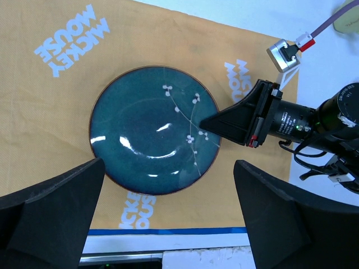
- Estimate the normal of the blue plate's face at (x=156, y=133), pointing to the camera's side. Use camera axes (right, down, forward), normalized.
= [0.22, 0.04, -0.97]
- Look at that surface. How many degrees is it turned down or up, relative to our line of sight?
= Down by 2°
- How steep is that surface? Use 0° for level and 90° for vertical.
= 3°
